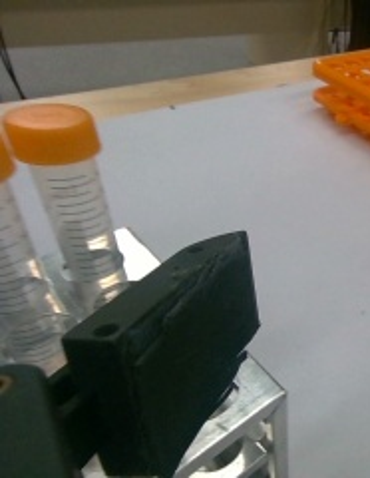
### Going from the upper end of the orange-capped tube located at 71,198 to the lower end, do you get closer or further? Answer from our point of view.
Further.

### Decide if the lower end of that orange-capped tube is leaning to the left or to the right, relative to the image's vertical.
To the right.

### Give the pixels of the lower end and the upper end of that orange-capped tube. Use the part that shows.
96,285 and 44,104

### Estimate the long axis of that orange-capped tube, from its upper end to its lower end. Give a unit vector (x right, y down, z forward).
[0.07, 0.78, 0.63]

